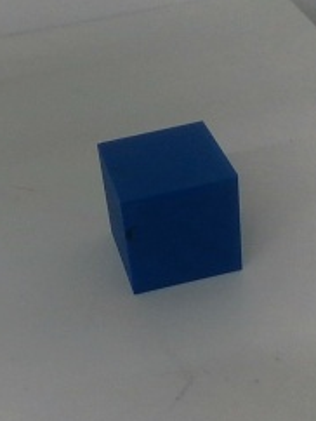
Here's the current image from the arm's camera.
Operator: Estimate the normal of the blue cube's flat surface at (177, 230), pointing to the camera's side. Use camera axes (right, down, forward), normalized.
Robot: (0.22, 0.57, -0.79)
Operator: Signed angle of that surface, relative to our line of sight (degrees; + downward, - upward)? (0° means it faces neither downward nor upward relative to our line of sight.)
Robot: 37
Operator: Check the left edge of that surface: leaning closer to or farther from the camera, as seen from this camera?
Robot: Closer
